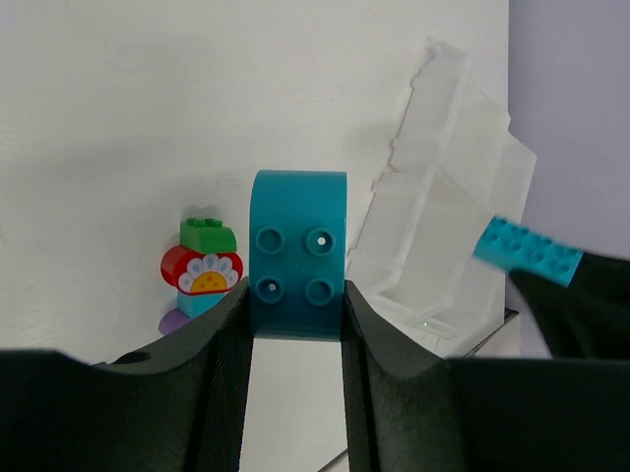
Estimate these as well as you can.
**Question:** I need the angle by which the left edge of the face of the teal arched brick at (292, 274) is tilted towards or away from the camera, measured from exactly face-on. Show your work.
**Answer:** Normal (right, down, forward): (-0.04, 0.06, -1.00)
Result: away by 6 deg

